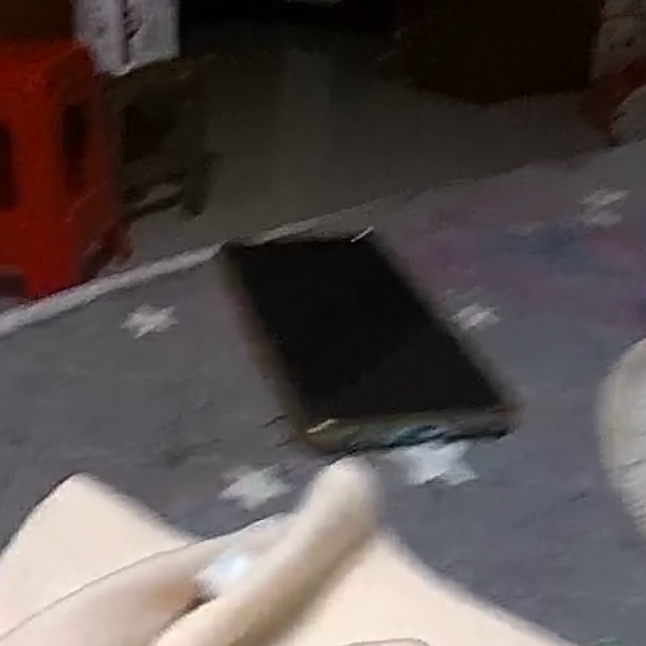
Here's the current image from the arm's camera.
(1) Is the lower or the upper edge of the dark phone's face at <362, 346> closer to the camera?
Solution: lower
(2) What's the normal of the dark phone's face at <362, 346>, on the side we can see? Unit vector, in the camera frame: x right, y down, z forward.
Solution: (0.02, -0.90, -0.44)
